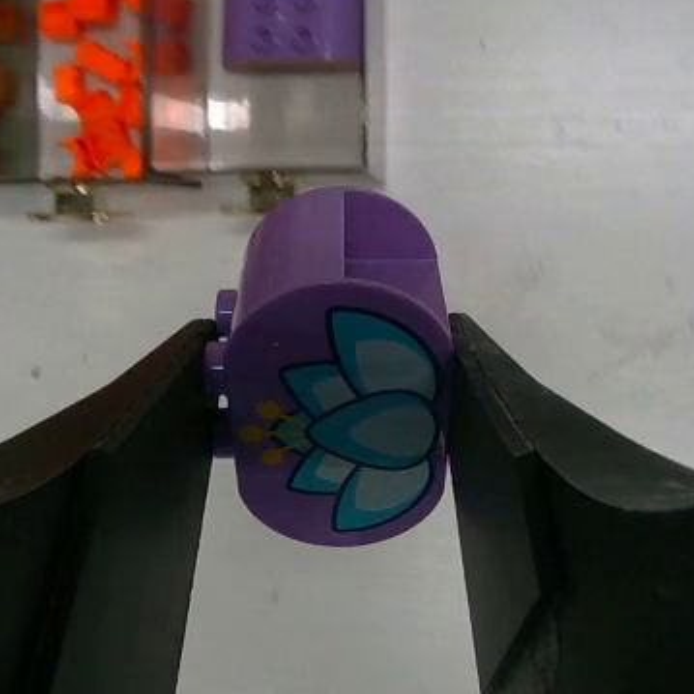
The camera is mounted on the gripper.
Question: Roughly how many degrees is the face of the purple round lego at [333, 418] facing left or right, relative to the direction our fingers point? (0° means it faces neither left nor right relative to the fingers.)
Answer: 2° left

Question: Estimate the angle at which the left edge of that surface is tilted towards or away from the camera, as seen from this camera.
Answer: 5° away from the camera

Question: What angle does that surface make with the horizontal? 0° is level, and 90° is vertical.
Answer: 28°

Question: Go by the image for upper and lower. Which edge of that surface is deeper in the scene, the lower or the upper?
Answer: The lower edge

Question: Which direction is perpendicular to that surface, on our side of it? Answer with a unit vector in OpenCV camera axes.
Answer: x=-0.05, y=0.59, z=-0.81

